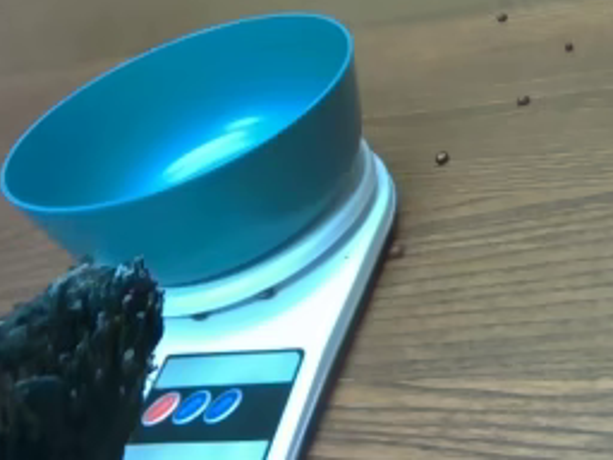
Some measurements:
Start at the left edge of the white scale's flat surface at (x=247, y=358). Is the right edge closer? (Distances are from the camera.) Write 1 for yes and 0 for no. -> 1
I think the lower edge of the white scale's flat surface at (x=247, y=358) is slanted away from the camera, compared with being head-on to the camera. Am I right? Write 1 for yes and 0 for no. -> 0
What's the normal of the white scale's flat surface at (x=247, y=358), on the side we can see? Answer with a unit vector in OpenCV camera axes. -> [-0.36, -0.70, -0.62]
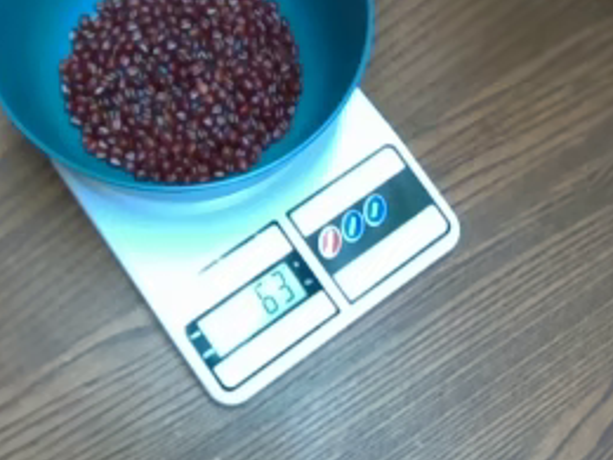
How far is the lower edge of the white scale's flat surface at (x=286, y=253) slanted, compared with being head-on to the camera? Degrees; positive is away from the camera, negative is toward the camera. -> -9
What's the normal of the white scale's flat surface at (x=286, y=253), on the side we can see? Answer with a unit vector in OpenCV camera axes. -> [0.14, -0.19, -0.97]
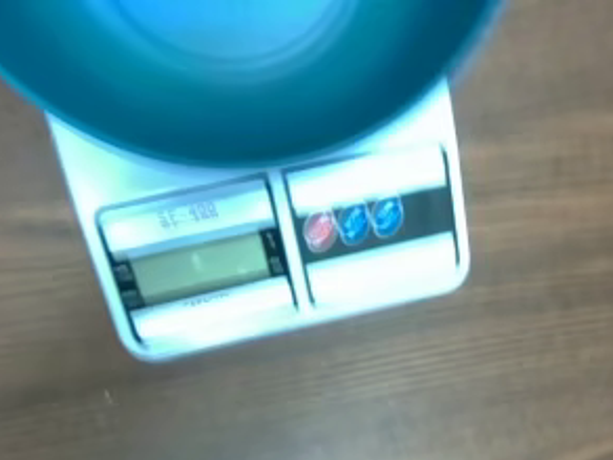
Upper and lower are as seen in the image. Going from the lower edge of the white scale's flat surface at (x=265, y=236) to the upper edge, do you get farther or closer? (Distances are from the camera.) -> Closer.
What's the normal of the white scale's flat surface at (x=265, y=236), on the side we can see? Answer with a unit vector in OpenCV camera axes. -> [0.13, 0.16, -0.98]
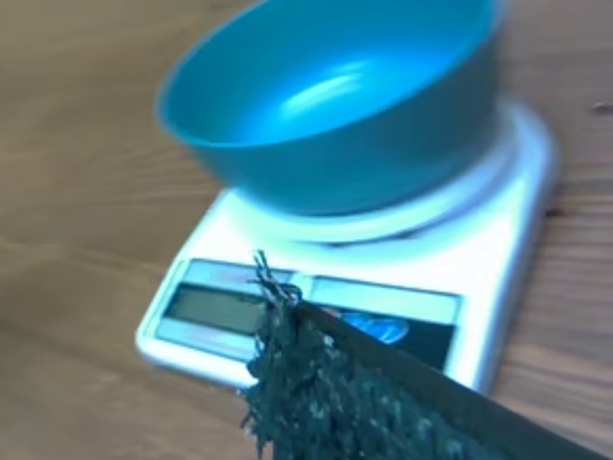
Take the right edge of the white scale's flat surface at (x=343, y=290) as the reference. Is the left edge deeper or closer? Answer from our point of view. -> Deeper.
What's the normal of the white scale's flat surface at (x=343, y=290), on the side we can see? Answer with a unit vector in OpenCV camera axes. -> [-0.36, -0.65, -0.67]
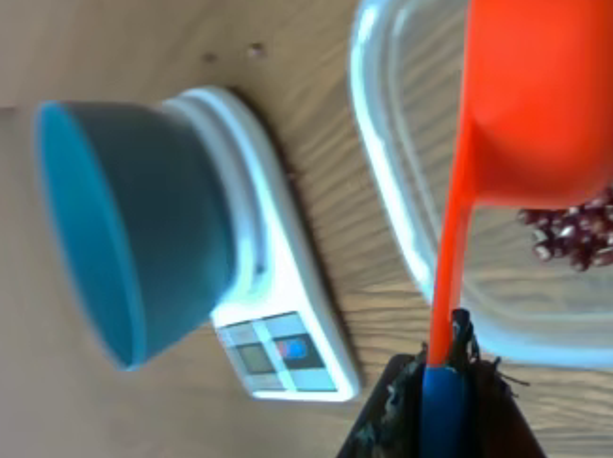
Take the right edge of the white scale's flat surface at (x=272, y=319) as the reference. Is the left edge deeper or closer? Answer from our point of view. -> Deeper.
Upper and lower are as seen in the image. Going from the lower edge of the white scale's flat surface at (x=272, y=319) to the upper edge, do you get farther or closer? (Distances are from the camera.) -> Closer.
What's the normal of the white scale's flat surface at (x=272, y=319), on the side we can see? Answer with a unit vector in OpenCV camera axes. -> [-0.79, 0.37, -0.49]
